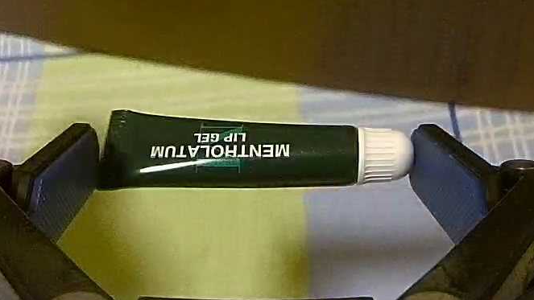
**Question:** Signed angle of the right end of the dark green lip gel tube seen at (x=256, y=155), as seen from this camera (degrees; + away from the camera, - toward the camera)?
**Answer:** -6

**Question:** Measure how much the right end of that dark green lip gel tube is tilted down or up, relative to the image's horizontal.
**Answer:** Down by 1°.

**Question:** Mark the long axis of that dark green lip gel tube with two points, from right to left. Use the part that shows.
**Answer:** (x=412, y=155) and (x=101, y=147)

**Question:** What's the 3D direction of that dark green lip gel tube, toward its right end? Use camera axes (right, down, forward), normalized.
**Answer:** [1.00, 0.02, -0.08]

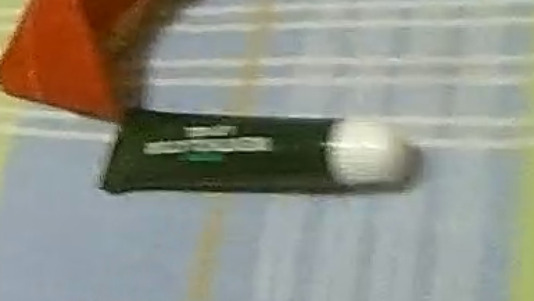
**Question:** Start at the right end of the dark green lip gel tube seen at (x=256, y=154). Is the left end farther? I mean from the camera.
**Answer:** Yes.

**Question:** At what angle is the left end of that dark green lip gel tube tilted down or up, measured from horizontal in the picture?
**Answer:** Up by 2°.

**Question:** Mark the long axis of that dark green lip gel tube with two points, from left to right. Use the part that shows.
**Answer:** (x=100, y=149) and (x=412, y=158)

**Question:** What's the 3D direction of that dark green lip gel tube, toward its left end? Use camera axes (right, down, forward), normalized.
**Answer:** [-0.87, -0.02, 0.48]

